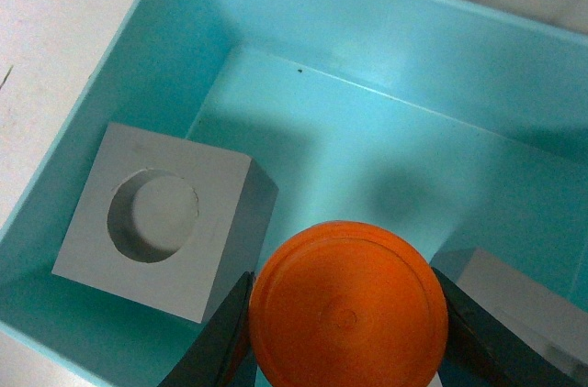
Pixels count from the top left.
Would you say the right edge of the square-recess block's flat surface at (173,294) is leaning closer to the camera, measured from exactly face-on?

Yep.

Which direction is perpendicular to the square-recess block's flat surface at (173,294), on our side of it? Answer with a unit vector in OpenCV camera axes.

(-0.09, -0.23, -0.97)

